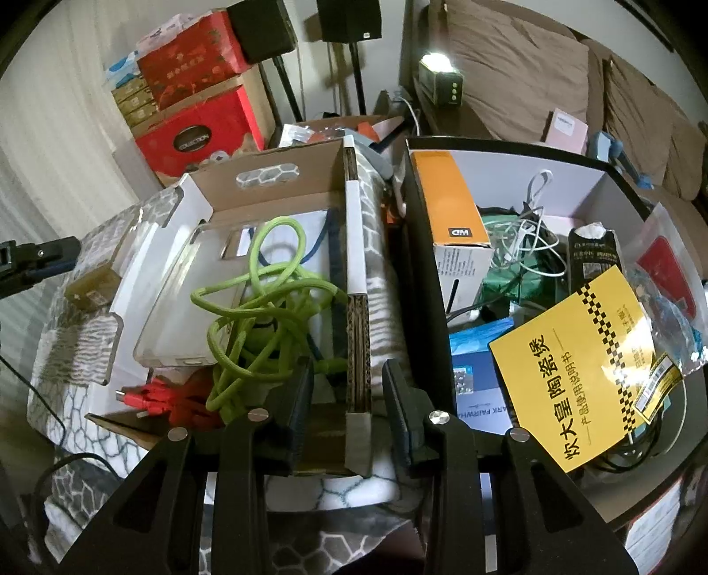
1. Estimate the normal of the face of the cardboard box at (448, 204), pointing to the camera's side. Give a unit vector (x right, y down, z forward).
(-0.10, -0.61, -0.78)
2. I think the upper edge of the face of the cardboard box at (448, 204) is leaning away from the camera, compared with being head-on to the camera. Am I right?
Yes.
